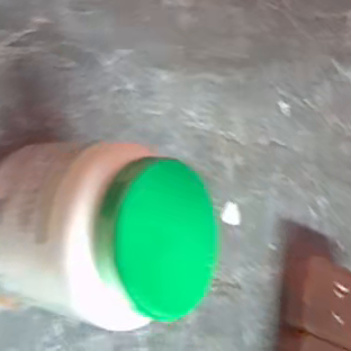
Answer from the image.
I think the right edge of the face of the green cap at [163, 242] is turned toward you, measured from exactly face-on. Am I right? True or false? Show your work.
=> Normal (right, down, forward): (0.56, -0.02, -0.83)
Result: false
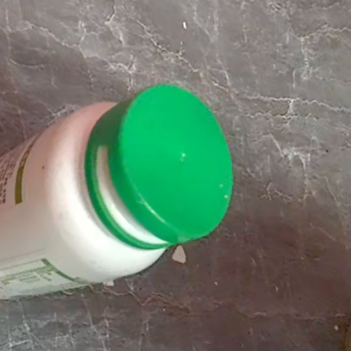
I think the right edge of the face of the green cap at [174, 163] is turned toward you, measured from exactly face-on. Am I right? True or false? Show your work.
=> Normal (right, down, forward): (0.69, -0.28, -0.67)
Result: false
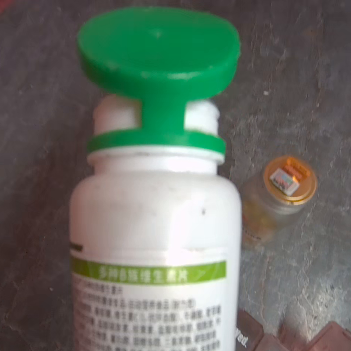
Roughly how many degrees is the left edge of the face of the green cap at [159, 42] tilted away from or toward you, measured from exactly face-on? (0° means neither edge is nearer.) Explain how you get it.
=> Normal (right, down, forward): (0.07, -0.66, -0.75)
Result: toward by 2 degrees
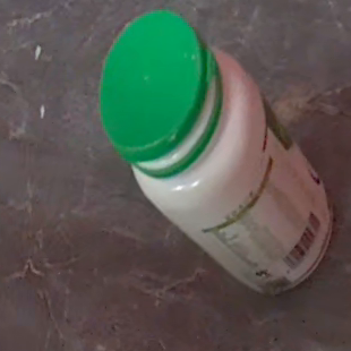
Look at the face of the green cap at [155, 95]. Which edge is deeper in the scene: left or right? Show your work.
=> Normal (right, down, forward): (-0.49, -0.34, -0.80)
Result: left
